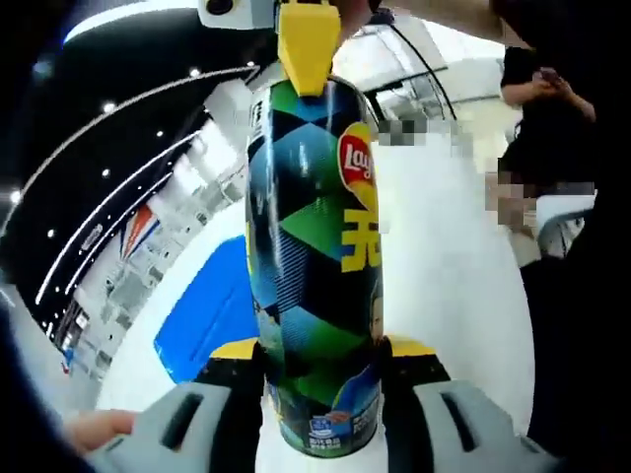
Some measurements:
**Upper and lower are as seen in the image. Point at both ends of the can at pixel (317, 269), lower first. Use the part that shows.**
(334, 457) and (305, 78)

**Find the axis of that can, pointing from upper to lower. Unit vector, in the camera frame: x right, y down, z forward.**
(0.07, 1.00, -0.03)

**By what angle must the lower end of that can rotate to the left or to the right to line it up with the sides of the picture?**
turn it 4° to the left

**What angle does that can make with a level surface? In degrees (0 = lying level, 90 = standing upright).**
47°

